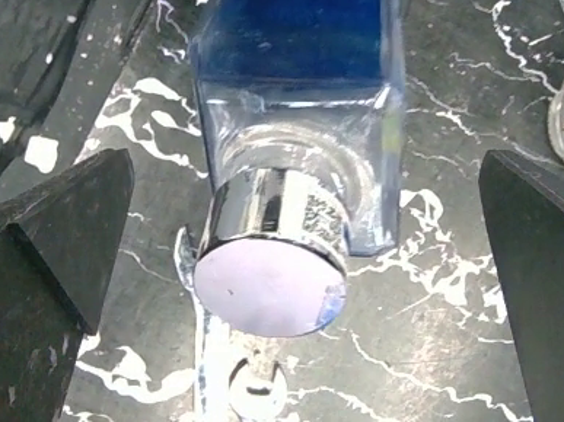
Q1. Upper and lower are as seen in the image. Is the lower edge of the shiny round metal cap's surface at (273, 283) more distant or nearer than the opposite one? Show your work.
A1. Normal (right, down, forward): (-0.12, 0.67, -0.74)
Result: more distant

